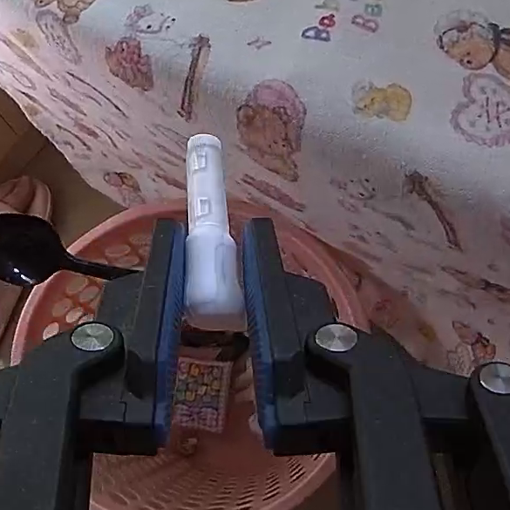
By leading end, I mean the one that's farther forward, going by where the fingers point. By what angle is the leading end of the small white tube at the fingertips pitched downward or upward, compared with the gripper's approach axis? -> upward by 20 degrees
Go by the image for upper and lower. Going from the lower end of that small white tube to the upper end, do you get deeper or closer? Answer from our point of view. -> deeper
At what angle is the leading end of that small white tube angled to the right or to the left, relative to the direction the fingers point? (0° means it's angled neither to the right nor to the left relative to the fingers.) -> to the left by 5 degrees
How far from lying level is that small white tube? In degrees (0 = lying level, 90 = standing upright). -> 18 degrees
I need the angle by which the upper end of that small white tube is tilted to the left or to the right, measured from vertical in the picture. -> to the left by 5 degrees
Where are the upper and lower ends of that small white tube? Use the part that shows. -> (200, 134) and (219, 332)
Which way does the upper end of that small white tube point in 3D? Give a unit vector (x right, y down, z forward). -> (-0.13, -0.78, 0.61)
